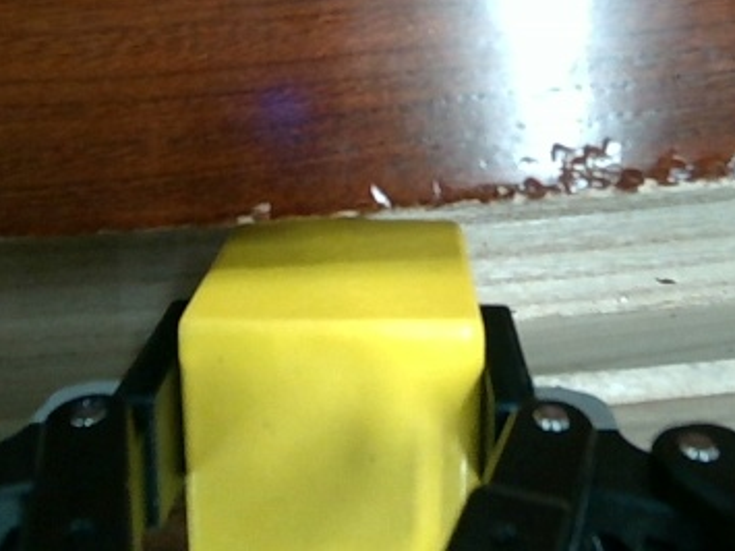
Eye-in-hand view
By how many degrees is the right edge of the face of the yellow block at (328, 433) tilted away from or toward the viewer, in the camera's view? 5 deg toward the viewer
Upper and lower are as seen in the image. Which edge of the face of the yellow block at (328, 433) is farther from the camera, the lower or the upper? The lower edge
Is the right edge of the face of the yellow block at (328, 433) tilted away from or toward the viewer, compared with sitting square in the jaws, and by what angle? 1 deg toward the viewer
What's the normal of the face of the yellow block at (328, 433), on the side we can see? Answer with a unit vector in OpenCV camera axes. x=-0.04, y=0.36, z=-0.93
